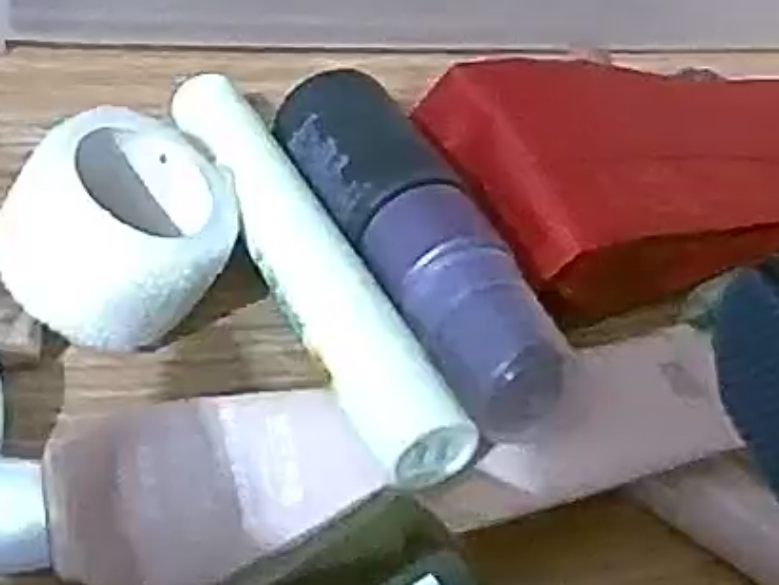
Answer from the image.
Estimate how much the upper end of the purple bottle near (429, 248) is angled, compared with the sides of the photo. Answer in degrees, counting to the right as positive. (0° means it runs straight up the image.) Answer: -35
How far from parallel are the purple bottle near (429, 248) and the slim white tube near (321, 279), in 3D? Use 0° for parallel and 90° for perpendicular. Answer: 3°.
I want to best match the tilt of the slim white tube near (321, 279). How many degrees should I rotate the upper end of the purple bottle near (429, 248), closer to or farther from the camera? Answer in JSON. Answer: {"turn": "farther", "degrees": 2}
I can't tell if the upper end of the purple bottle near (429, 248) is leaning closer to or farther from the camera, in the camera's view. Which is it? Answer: Farther.
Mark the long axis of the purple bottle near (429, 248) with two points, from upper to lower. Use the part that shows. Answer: (308, 77) and (550, 418)
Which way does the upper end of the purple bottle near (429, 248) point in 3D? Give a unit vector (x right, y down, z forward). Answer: (-0.42, -0.66, 0.62)
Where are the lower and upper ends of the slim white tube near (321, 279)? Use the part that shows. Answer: (447, 482) and (197, 73)
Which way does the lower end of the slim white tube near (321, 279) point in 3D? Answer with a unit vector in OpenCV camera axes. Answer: (0.42, 0.63, -0.65)
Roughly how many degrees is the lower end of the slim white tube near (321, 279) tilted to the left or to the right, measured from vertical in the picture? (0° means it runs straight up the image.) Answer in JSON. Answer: {"direction": "right", "degrees": 31}
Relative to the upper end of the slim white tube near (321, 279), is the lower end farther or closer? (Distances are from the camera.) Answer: Closer.
